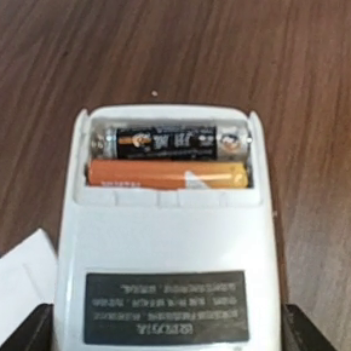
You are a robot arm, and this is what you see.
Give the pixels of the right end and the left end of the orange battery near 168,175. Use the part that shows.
247,177 and 88,171
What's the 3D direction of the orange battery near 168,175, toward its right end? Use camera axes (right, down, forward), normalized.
x=1.00, y=0.03, z=0.01
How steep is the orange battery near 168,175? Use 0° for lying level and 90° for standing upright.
18°.
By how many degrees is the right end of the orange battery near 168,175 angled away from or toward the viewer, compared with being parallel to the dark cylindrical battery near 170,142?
0°.
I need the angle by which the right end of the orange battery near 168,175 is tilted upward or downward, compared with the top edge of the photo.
Down by 2°.
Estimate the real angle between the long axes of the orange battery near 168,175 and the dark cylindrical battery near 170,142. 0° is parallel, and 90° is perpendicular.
2°.
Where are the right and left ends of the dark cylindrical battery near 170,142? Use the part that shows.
249,142 and 91,142
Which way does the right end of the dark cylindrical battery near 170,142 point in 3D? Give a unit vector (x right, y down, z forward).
x=1.00, y=0.00, z=0.01
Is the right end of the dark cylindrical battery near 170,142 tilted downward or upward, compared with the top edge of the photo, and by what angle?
0°.
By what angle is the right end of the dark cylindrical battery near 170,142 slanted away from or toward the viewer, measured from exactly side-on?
0°.
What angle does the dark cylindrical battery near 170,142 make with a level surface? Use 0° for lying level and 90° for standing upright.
17°.
